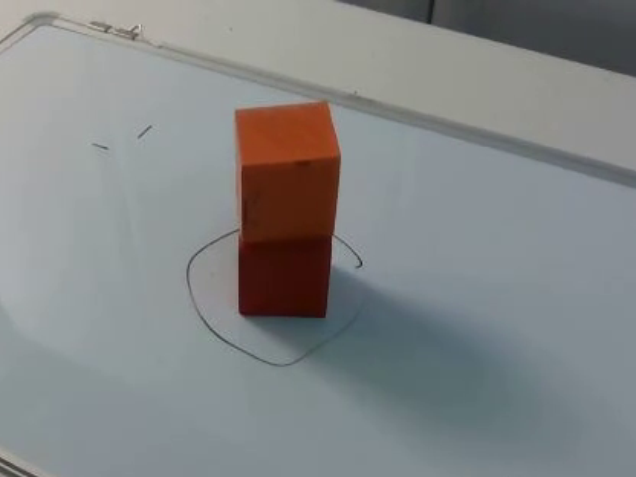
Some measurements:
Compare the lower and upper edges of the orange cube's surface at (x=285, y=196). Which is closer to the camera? Upper
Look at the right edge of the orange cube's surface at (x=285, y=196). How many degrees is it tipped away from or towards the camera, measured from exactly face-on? 6° away
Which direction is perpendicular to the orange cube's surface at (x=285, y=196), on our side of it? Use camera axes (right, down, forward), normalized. (0.10, 0.60, -0.79)
